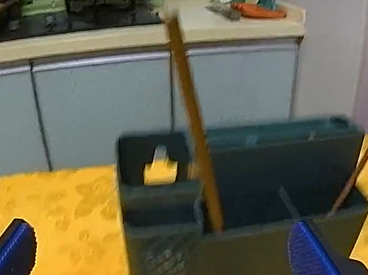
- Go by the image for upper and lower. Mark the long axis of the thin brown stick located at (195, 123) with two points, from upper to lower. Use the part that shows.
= (169, 14) and (219, 232)
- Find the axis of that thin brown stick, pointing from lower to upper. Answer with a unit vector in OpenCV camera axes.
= (-0.20, -0.76, -0.62)
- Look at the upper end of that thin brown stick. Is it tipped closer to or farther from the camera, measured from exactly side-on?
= Closer.
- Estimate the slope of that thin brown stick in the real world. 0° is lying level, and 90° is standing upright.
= 75 deg.
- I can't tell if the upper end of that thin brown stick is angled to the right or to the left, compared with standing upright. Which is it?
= Left.
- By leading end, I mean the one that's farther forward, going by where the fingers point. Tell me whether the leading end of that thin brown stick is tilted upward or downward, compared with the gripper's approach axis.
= Down.
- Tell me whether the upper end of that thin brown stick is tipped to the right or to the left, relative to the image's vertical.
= Left.
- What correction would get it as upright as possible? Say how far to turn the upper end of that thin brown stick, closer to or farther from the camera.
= Turn it farther from the camera by 11 deg.
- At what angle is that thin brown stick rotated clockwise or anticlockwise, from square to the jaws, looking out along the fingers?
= Anticlockwise by 16 deg.
